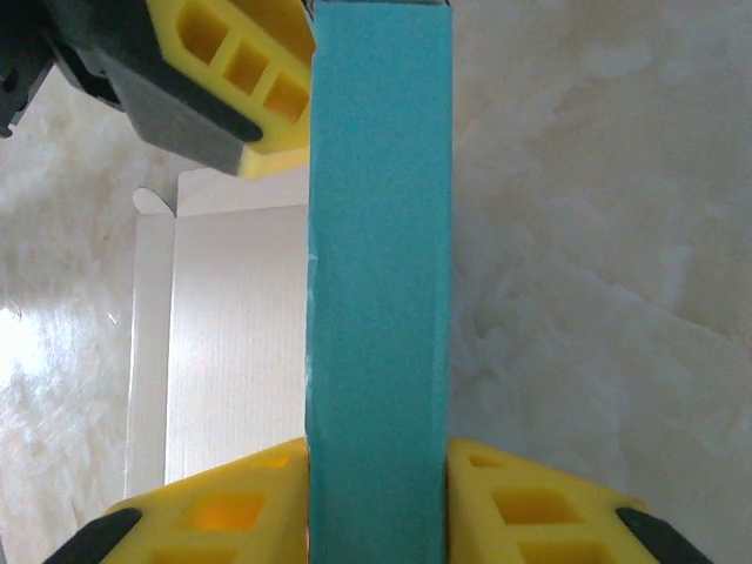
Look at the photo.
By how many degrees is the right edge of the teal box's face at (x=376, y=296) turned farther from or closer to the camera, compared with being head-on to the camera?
0°
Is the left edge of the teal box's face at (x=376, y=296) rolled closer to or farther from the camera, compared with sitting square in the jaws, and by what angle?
farther by 1°
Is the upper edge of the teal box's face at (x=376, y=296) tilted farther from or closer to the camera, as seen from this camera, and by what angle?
farther by 3°
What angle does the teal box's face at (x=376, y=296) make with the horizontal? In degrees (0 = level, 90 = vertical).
23°
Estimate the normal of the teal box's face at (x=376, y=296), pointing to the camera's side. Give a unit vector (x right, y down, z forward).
[-0.01, -0.09, -1.00]
